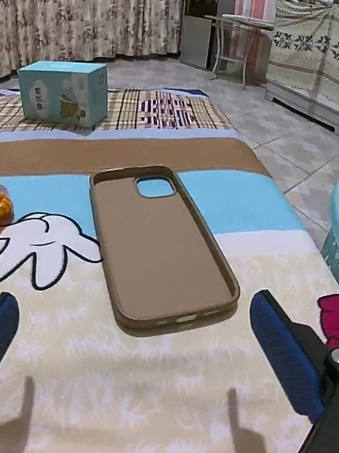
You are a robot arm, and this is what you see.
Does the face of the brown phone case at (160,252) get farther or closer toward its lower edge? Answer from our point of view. Closer
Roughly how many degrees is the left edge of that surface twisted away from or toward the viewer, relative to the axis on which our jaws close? 2° toward the viewer
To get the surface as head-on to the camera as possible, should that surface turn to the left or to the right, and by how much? Turn it 8° to the left
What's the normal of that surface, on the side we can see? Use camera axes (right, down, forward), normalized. x=0.12, y=-0.75, z=-0.65
